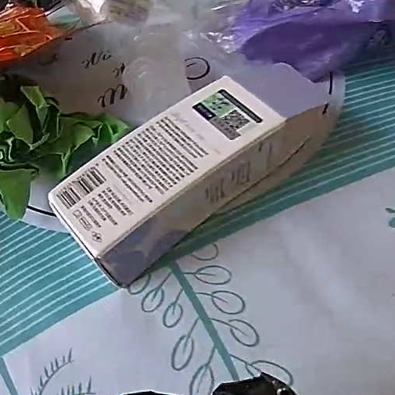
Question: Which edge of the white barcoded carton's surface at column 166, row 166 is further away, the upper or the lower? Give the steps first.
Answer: Normal (right, down, forward): x=-0.05, y=-0.52, z=-0.85
Result: Upper

